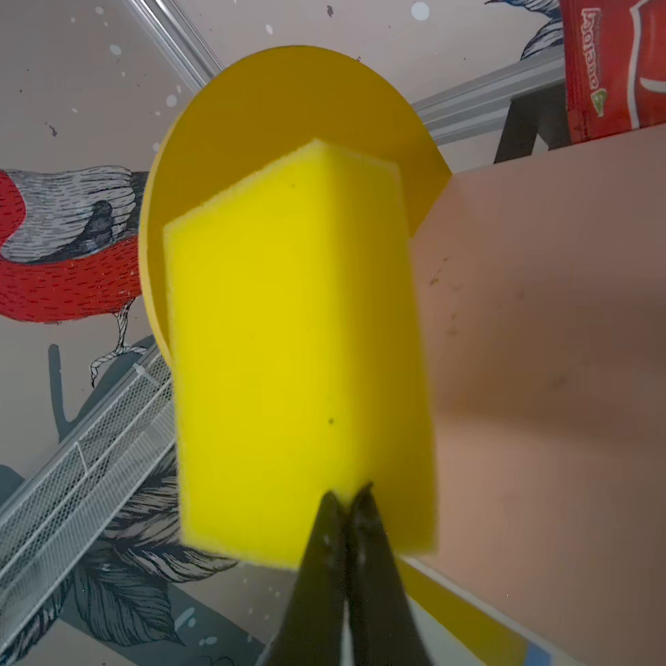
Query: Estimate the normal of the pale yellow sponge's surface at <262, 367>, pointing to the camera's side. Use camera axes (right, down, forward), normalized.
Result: x=-0.66, y=0.10, z=-0.74
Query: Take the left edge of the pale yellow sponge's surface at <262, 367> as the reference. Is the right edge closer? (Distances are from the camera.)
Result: yep
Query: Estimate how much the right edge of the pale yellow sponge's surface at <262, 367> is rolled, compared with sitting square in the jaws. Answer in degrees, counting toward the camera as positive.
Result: 40
